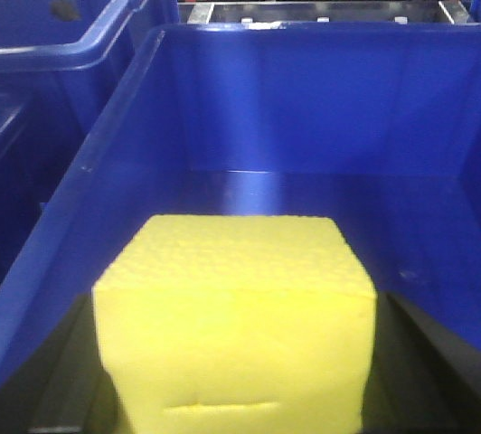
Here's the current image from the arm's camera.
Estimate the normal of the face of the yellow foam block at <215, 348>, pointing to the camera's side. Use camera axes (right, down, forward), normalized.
(0.01, 0.28, -0.96)

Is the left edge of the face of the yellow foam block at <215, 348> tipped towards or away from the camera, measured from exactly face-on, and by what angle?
Away from the camera by 3 deg

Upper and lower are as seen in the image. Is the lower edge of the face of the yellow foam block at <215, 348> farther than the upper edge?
Yes

